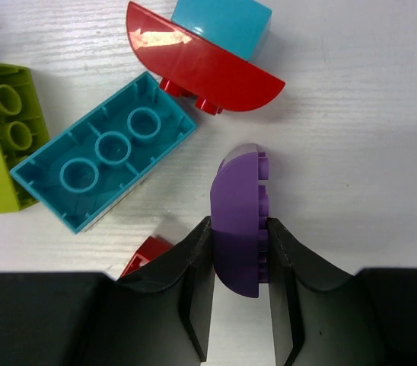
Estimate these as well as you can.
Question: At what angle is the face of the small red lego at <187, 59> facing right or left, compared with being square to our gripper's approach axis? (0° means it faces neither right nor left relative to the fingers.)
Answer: left by 2°

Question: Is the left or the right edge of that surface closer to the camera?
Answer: right

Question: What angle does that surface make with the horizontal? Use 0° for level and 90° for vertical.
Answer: 2°

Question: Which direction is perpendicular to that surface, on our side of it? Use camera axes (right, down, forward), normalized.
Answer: [-0.15, 0.27, -0.95]

